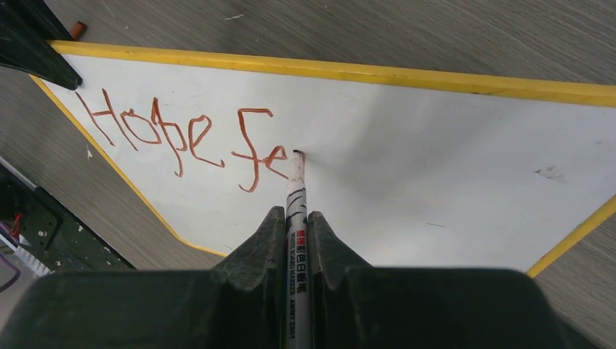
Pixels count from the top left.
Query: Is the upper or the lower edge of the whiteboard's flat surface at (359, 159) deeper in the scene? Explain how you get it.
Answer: Normal (right, down, forward): (-0.31, 0.75, -0.58)
Result: lower
